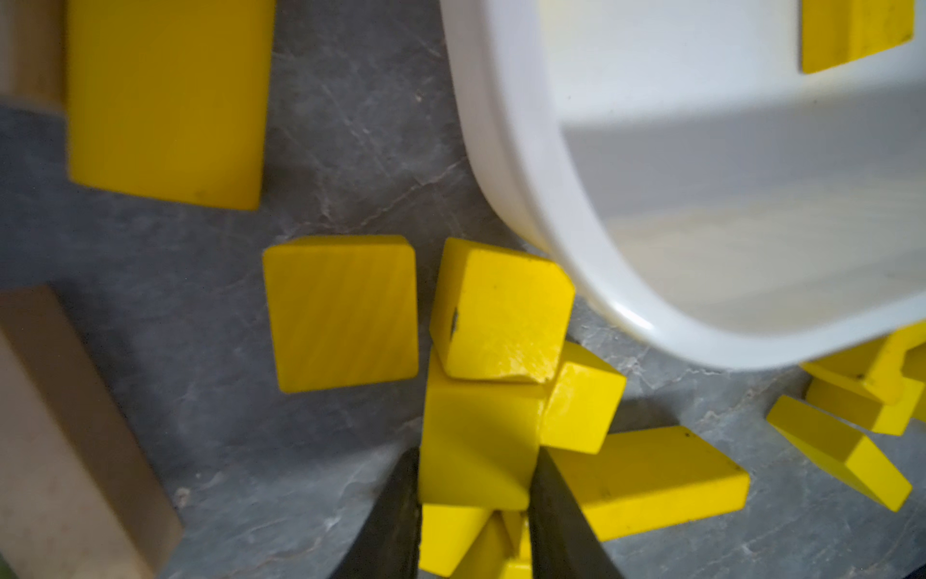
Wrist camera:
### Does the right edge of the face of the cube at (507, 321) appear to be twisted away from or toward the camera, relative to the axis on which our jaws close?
Away.

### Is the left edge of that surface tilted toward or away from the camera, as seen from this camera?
Toward.

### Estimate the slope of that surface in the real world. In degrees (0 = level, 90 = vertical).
3 degrees.

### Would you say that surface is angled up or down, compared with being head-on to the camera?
Down.

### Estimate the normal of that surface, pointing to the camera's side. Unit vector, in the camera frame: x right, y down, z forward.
[0.19, 0.24, -0.95]

